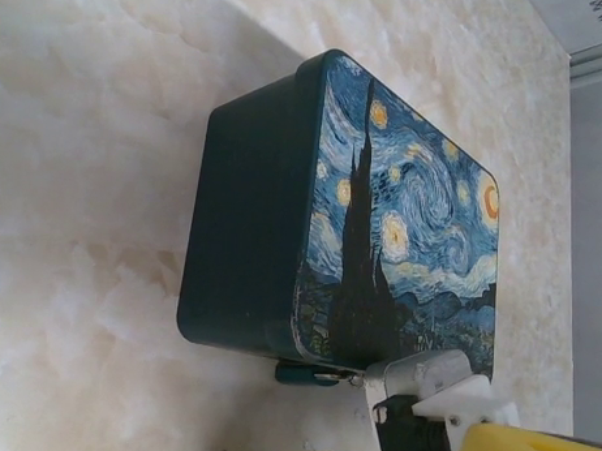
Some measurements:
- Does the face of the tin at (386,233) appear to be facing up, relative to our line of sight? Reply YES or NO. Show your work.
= Normal (right, down, forward): [0.76, -0.11, -0.64]
Result: YES
